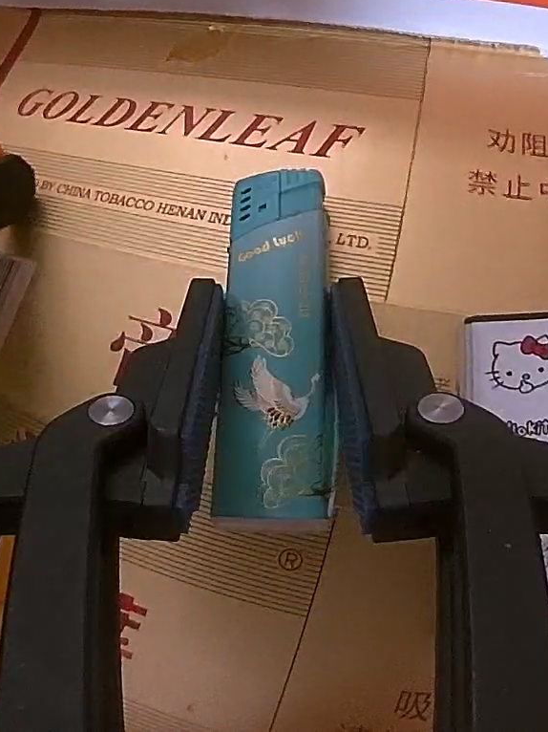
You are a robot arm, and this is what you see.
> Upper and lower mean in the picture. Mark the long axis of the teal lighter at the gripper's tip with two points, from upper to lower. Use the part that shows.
(275, 169) and (277, 527)
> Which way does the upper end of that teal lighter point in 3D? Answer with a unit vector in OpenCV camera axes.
x=0.00, y=-0.95, z=0.32
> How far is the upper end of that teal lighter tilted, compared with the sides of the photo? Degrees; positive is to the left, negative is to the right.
0
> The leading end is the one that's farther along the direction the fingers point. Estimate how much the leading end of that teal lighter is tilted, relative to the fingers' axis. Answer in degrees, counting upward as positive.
35
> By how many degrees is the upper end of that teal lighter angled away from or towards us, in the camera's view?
away by 22°
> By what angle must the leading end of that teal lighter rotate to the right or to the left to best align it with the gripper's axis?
turn it right by 1°
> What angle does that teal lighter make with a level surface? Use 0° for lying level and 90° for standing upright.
4°
